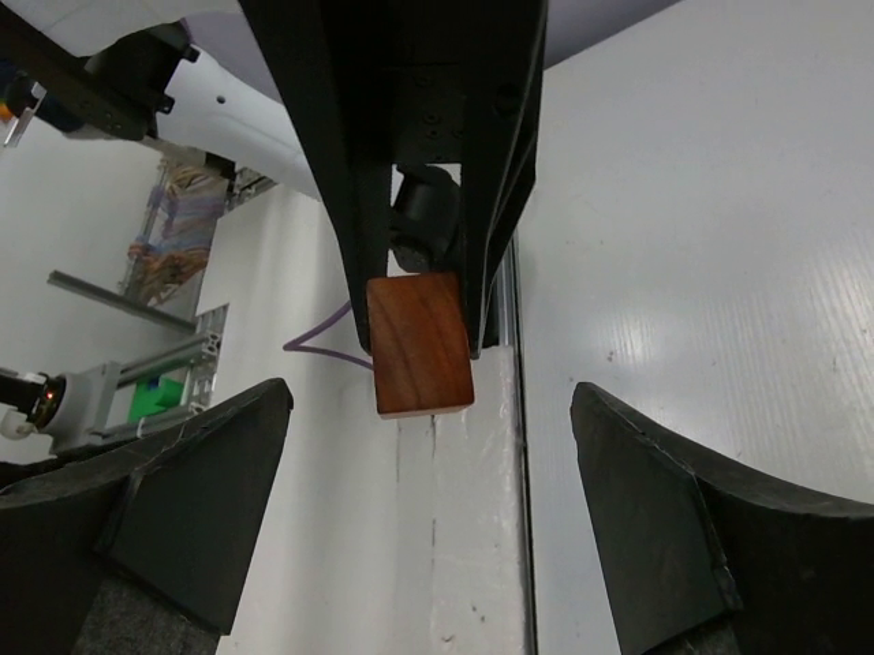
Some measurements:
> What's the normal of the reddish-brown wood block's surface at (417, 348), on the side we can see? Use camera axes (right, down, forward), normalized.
(0.01, -0.24, -0.97)
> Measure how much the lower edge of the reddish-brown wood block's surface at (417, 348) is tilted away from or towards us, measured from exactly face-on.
Towards us by 12 degrees
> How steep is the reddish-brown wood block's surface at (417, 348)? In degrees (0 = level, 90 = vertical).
38 degrees
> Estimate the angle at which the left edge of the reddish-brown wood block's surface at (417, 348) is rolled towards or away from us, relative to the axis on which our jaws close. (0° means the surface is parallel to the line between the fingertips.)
Towards us by 3 degrees
